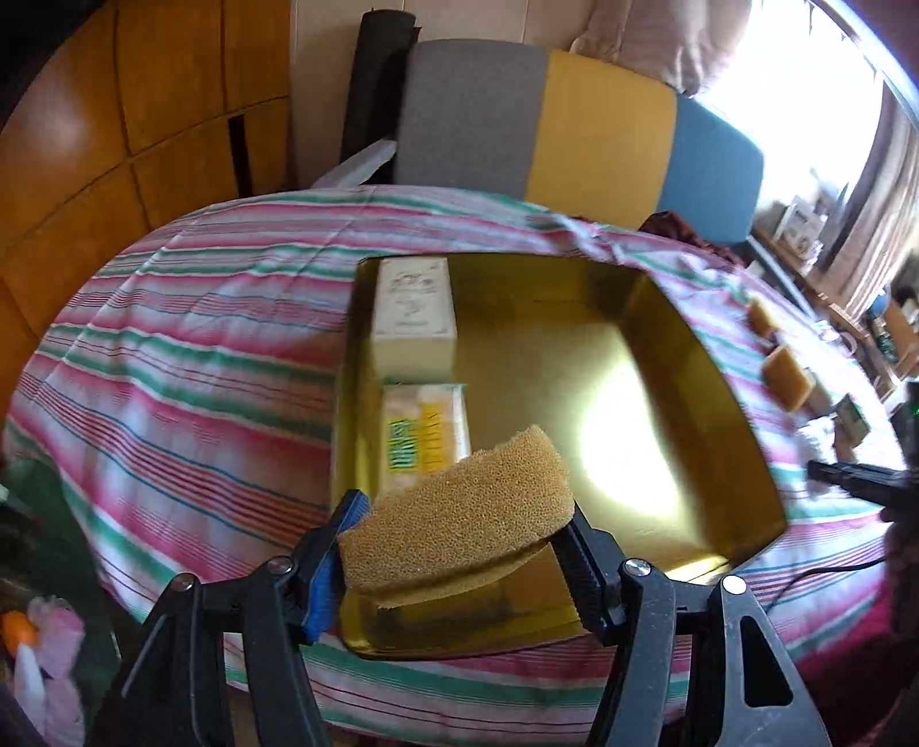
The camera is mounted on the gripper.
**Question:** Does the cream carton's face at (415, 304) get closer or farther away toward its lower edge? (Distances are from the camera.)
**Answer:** closer

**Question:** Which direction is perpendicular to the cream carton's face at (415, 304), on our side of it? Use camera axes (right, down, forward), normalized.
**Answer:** [0.11, -0.65, -0.75]

